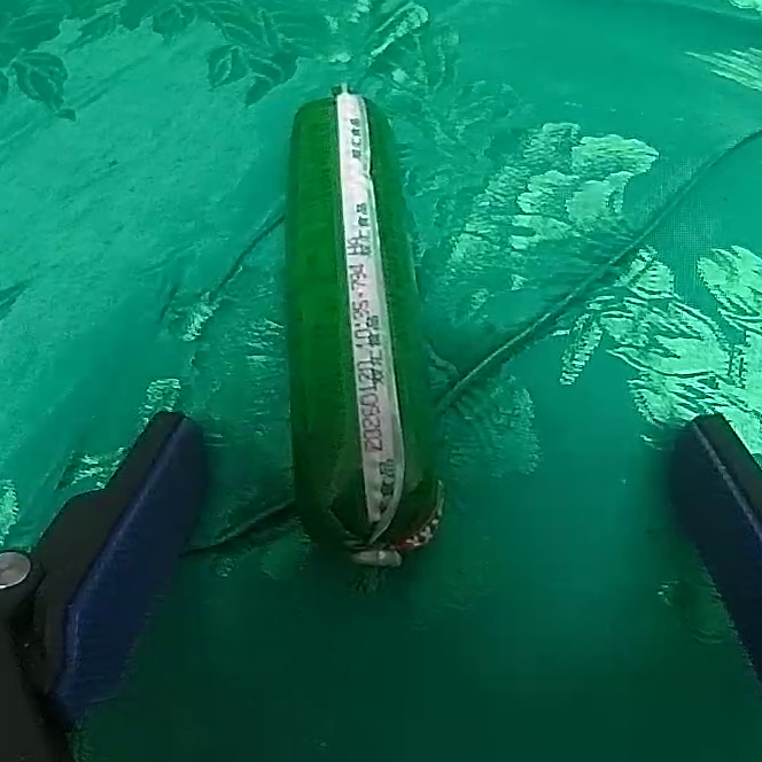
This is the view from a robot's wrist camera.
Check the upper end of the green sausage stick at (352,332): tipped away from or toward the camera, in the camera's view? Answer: Away.
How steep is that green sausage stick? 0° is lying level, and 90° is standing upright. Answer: 1°.
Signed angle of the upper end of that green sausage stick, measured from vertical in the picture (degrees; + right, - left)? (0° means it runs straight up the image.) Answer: -4
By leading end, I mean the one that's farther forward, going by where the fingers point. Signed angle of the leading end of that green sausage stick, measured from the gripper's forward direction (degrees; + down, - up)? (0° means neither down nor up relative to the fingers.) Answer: -39
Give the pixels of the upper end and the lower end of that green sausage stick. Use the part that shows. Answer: (338,92) and (374,570)
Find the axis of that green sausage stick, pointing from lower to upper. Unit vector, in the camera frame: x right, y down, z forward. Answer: [-0.09, -0.90, 0.43]
